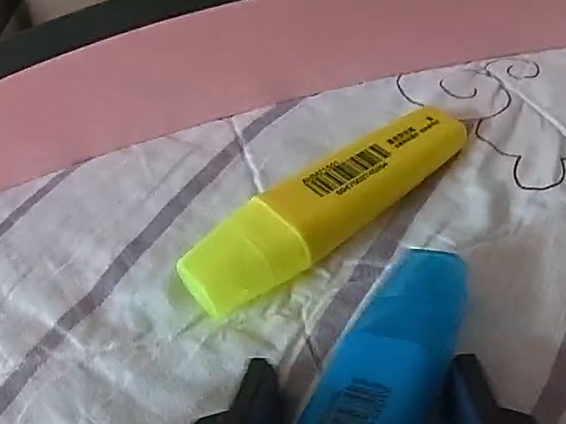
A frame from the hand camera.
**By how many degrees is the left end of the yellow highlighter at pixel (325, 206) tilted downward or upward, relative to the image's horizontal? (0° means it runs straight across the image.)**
downward by 33°

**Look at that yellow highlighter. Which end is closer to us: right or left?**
the left end

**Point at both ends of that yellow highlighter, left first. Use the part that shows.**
(190, 296) and (461, 117)

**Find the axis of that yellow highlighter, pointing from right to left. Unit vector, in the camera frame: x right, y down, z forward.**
(-0.76, 0.49, -0.42)

